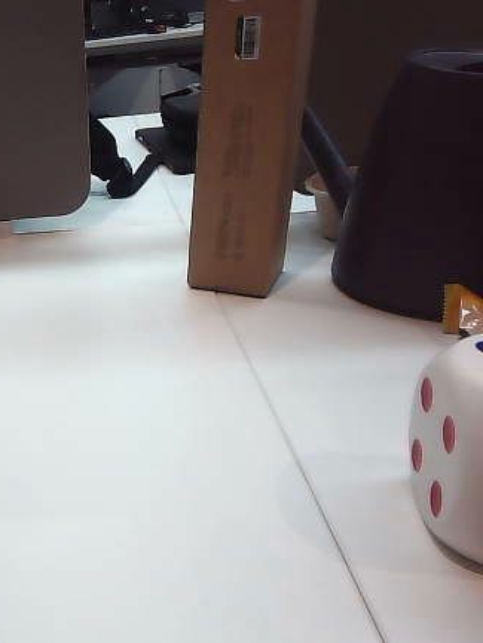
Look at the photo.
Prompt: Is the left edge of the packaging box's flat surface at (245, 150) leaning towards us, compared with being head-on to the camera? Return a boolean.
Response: false

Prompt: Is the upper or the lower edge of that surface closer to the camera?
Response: upper

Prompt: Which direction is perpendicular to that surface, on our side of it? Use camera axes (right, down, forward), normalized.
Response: x=-0.24, y=0.42, z=-0.88

